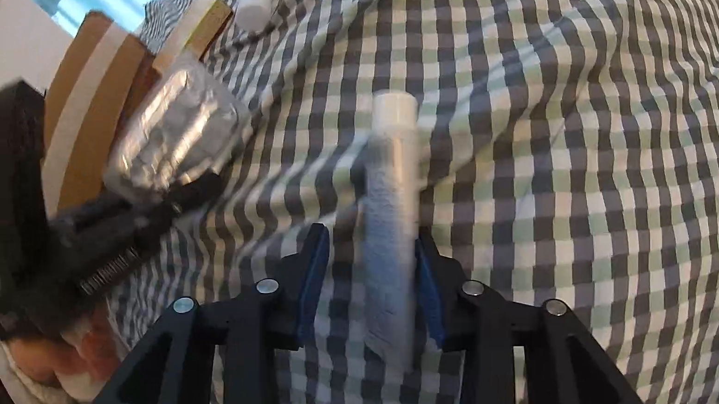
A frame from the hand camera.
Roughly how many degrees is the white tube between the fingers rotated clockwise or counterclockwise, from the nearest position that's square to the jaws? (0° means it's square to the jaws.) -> 0°.
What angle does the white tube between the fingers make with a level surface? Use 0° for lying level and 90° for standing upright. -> 9°.
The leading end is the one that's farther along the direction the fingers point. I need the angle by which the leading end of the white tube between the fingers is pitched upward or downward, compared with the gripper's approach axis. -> 65° up.
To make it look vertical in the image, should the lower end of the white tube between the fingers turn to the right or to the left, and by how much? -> 0°.
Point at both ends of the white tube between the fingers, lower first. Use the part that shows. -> (386, 374) and (388, 92)
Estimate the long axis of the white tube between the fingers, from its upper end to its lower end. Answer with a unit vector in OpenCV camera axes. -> x=-0.01, y=1.00, z=-0.02
